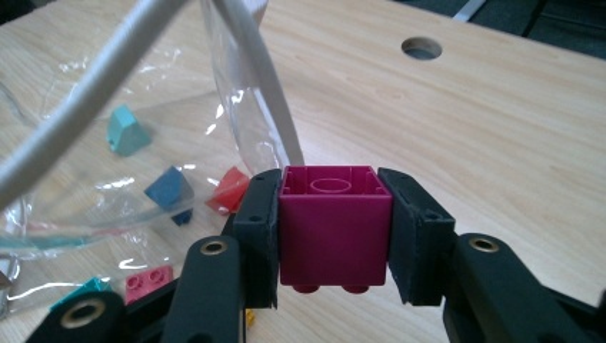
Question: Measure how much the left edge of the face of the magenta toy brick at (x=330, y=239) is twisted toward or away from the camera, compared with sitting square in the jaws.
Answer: Away from the camera by 2 deg

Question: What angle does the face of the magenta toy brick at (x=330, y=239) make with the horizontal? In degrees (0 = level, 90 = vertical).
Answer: 48 deg

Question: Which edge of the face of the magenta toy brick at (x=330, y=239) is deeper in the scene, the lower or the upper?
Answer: The lower edge

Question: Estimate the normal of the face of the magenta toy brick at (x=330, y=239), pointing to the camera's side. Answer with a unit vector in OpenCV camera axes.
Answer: [-0.04, 0.22, -0.97]

